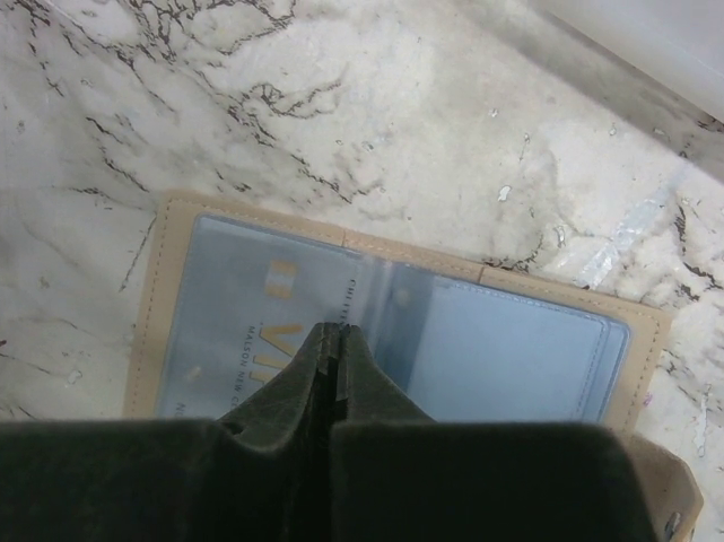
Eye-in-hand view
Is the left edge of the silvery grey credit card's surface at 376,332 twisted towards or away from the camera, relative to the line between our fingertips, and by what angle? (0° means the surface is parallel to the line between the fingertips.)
Away by 6°.
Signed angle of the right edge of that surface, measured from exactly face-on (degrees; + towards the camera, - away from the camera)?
4
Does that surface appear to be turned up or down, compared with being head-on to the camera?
Down.
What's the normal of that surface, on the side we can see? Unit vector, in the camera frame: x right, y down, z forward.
[-0.10, 0.12, -0.99]
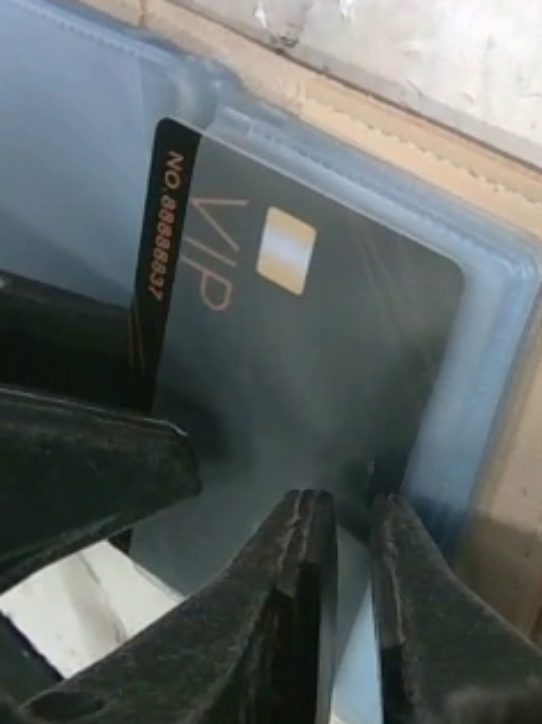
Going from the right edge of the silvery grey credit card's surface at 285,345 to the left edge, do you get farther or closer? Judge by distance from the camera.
Farther.
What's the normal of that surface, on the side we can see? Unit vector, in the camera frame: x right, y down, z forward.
[-0.66, 0.25, -0.71]
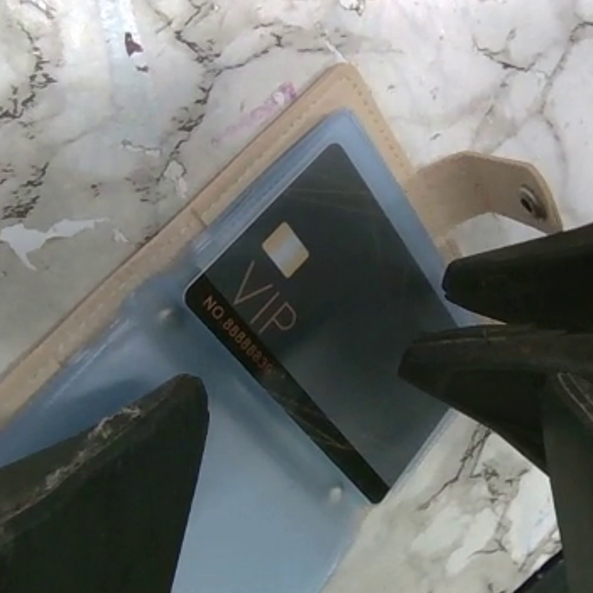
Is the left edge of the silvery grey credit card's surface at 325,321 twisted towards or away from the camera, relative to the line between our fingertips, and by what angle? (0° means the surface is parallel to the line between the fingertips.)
Towards by 43°.
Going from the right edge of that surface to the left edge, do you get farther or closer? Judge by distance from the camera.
Closer.
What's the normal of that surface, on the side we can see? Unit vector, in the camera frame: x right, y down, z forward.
[0.56, 0.13, -0.82]
